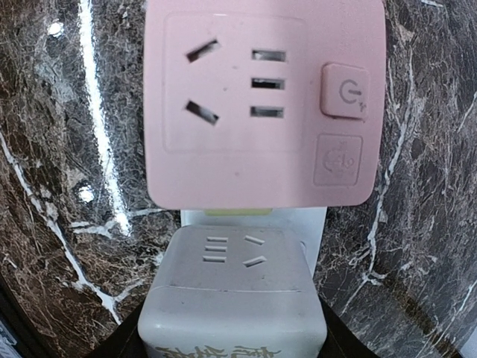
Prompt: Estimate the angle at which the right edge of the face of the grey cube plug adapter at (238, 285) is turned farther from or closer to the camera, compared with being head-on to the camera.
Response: farther by 4°

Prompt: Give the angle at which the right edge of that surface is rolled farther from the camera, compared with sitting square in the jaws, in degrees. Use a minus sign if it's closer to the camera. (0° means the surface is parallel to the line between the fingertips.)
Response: 2

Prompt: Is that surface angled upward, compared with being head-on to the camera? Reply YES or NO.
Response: YES

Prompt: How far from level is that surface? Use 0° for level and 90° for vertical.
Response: 86°

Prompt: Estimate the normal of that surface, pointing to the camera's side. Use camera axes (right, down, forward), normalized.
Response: (0.04, -0.93, -0.37)

